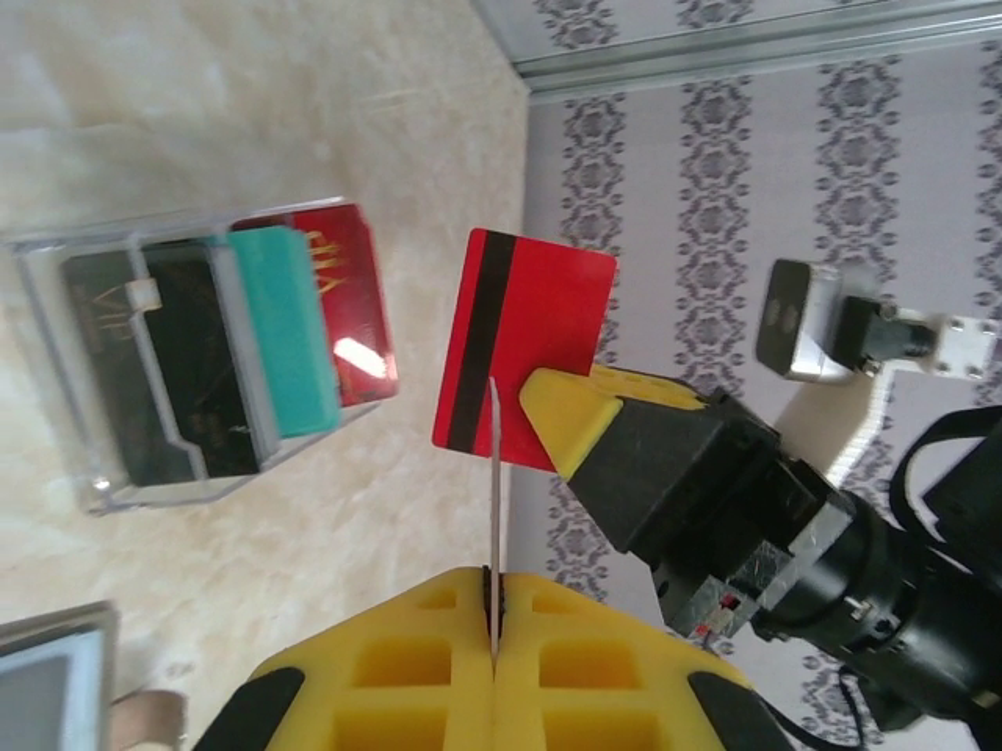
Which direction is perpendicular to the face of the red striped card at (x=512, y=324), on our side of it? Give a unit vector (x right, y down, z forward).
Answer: (-0.11, 0.22, -0.97)
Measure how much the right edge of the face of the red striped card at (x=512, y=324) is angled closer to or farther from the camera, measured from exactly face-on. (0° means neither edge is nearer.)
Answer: 5° closer to the camera
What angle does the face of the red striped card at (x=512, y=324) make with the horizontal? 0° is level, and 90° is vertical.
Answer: 76°
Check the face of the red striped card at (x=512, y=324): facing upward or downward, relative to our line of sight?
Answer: Downward
